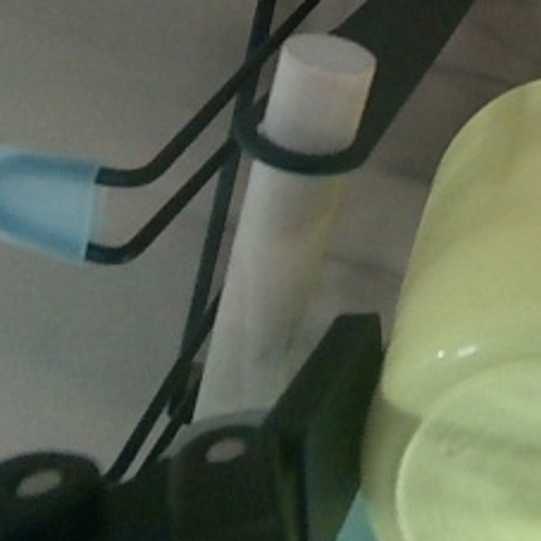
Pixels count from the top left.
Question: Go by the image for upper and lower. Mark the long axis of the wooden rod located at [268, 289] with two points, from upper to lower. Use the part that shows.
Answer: [298, 166] and [235, 423]

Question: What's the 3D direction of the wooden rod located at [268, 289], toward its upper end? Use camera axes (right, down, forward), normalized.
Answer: (0.15, -0.75, -0.64)

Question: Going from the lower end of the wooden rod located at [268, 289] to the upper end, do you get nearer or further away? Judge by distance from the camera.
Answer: Nearer

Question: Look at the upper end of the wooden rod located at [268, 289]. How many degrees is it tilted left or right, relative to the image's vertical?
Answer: Right by 14 degrees

